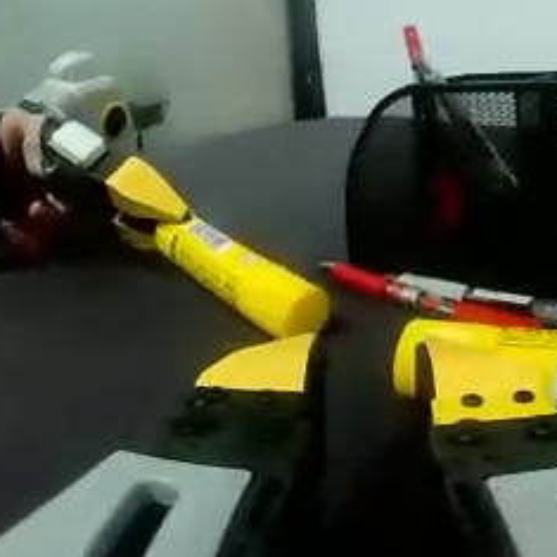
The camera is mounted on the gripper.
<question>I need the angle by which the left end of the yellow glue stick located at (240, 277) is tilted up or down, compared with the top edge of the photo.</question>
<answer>up by 33°</answer>
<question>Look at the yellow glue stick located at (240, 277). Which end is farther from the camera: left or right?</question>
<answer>left</answer>
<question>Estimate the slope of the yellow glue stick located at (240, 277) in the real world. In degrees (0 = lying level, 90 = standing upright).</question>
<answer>8°</answer>
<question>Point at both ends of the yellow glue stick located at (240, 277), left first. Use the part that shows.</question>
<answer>(161, 222) and (322, 327)</answer>
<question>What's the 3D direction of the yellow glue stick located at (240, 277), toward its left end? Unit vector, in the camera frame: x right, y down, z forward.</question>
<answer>x=-0.63, y=-0.36, z=0.68</answer>
